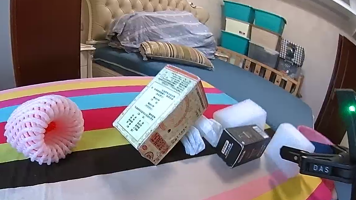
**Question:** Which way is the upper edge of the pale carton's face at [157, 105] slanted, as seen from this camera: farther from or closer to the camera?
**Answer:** Farther

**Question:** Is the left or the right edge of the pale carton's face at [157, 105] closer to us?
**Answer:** Right

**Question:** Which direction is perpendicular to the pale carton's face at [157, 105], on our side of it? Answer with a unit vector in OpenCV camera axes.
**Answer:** [-0.31, -0.56, -0.77]

